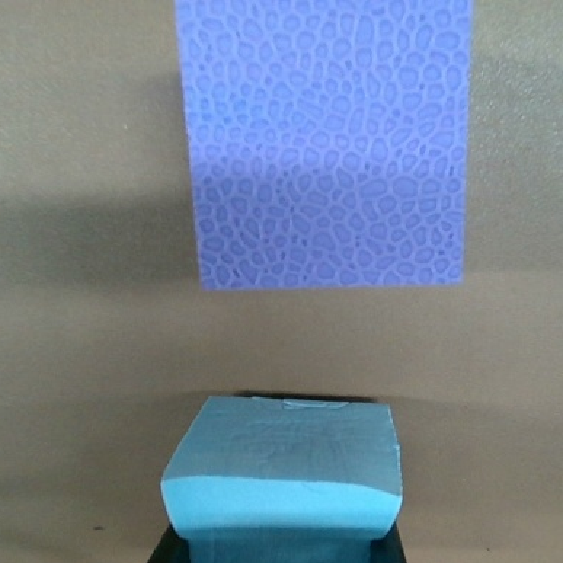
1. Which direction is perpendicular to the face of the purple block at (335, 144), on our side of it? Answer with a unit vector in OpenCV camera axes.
x=-0.05, y=0.19, z=-0.98
